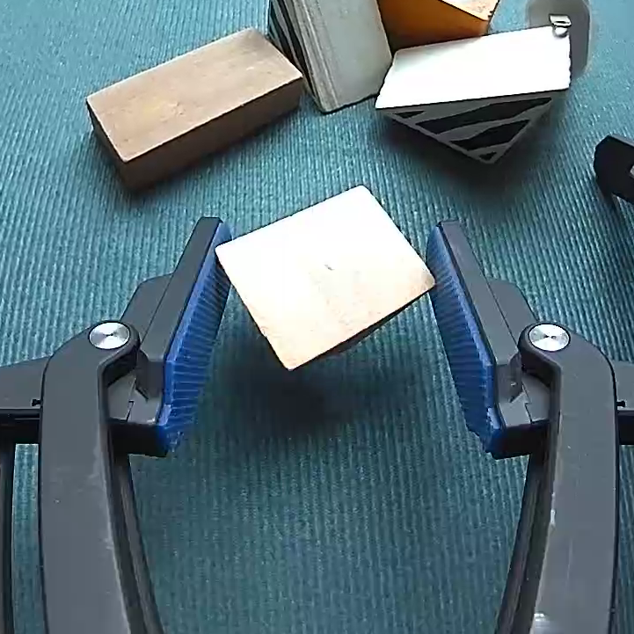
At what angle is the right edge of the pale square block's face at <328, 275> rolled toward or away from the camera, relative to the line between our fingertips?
Away by 5 degrees.

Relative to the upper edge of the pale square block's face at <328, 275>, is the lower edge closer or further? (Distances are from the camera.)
Closer.

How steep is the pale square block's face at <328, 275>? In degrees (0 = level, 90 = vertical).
1 degree.

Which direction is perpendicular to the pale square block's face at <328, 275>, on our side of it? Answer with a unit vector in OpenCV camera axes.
(0.10, -0.30, -0.95)

